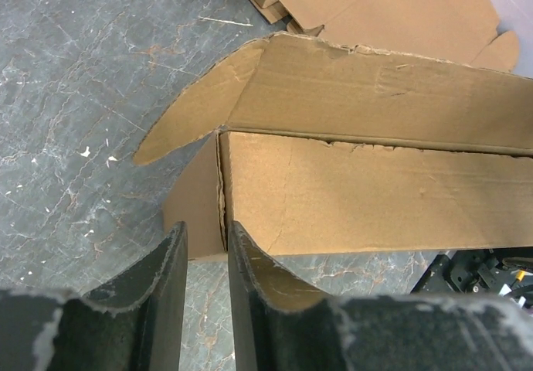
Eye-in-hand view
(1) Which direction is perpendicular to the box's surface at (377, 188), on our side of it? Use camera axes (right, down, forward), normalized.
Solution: [0.44, -0.24, -0.87]
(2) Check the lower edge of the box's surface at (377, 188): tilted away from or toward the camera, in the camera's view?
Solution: toward
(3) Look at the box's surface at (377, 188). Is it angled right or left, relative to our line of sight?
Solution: right
